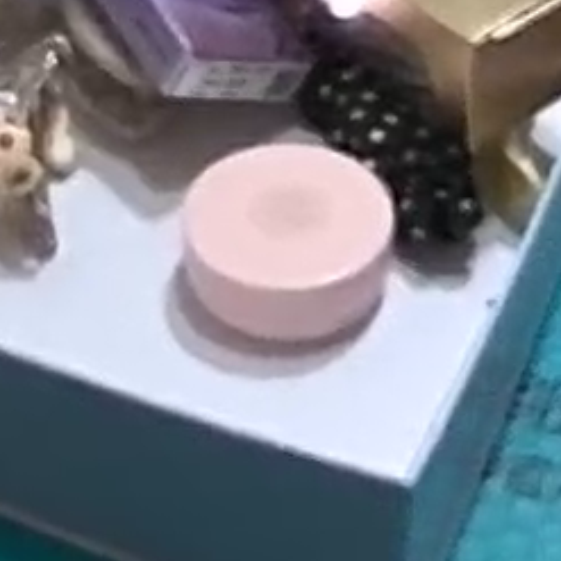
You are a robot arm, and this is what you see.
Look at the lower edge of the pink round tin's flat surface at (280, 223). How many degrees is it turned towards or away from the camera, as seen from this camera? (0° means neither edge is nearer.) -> 43 degrees towards
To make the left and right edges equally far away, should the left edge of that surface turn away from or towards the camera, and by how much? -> turn it 2 degrees towards the camera
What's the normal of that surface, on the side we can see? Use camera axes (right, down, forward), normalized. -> (-0.02, -0.65, -0.76)
